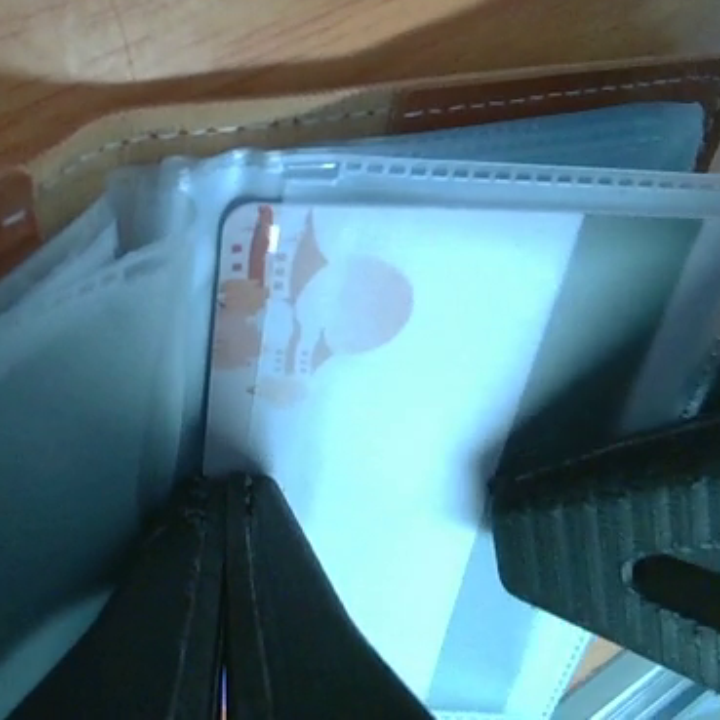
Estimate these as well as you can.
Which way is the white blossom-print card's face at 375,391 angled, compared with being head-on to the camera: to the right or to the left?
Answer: Right.
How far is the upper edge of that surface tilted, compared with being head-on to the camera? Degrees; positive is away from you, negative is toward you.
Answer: -40
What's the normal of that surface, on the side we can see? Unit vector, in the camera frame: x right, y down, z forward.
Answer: [0.25, 0.59, -0.76]
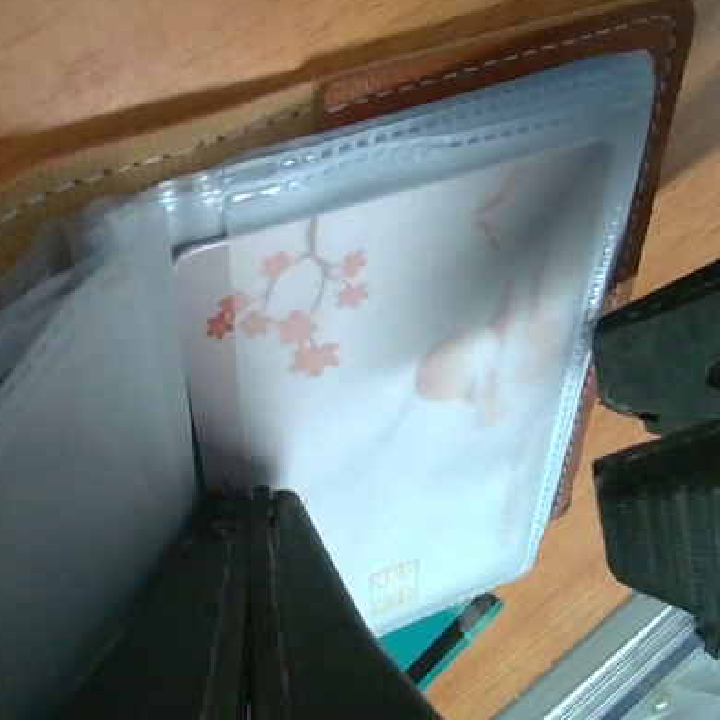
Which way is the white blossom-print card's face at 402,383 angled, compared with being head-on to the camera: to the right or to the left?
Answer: Right.
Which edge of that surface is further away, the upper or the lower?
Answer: Lower.
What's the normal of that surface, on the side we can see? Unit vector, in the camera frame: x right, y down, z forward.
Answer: [0.47, 0.58, -0.67]
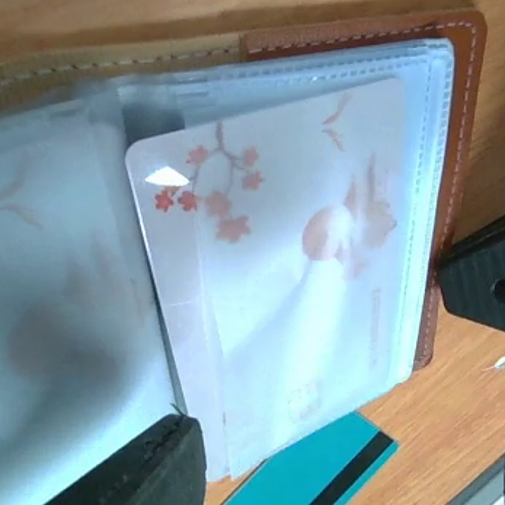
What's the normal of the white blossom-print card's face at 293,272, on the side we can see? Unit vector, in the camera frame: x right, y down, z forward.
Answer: [0.46, 0.46, -0.76]
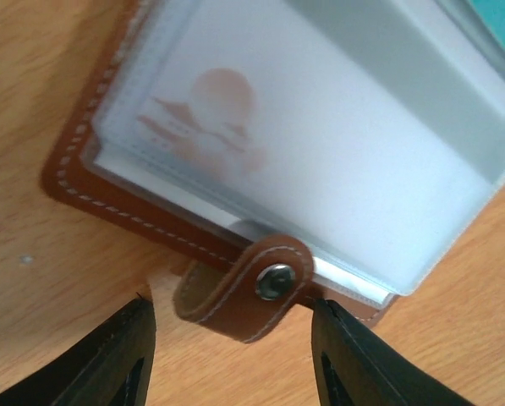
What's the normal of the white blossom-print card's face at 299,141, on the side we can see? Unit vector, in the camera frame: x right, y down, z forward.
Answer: [0.29, 0.34, -0.90]
